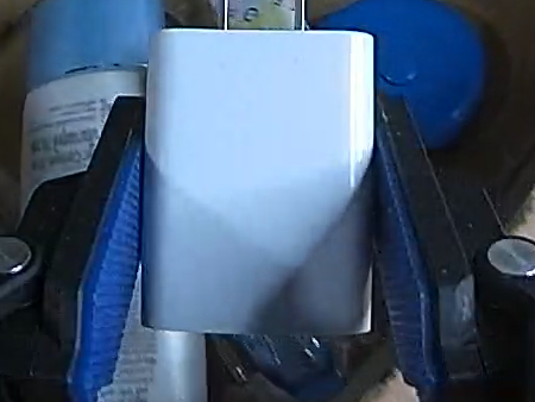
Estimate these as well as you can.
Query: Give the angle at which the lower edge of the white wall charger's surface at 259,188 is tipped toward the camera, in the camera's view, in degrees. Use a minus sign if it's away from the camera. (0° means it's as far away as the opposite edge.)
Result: -4
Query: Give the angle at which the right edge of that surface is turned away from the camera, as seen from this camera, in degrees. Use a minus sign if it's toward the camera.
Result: -3
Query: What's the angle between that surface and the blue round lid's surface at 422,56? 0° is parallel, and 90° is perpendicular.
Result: 18°.
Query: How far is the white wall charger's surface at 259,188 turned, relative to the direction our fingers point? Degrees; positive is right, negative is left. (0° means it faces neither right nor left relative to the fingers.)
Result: -4
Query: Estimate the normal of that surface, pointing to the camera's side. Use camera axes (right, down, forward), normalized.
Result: [-0.05, 0.09, -1.00]
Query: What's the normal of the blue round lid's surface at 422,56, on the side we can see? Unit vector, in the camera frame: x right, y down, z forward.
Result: [-0.08, -0.22, -0.97]
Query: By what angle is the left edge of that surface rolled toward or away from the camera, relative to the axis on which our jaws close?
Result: Away from the camera by 6°.
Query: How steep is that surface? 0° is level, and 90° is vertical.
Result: 2°.
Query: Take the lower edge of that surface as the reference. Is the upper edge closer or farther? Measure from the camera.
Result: Farther.
